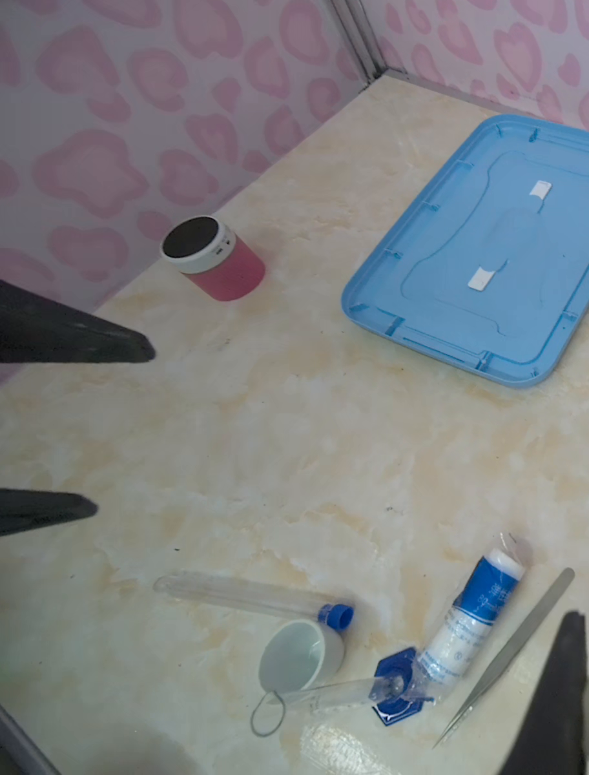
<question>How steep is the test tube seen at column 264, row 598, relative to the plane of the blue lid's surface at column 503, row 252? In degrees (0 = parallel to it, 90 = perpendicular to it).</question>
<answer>2 degrees</answer>
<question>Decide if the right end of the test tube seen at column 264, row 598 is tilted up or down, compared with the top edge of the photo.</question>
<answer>down</answer>
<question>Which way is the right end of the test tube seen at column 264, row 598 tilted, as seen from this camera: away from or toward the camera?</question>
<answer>toward</answer>
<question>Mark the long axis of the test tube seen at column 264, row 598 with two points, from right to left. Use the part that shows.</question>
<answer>column 353, row 615 and column 157, row 579</answer>
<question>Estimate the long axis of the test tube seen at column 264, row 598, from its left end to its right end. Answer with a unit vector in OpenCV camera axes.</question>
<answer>[0.72, 0.09, -0.69]</answer>
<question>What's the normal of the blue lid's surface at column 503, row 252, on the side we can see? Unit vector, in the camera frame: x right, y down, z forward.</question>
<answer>[-0.56, -0.46, -0.69]</answer>
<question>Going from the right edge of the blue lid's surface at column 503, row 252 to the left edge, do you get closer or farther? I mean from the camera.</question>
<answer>farther</answer>
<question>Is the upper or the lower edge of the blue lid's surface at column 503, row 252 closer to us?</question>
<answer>lower</answer>
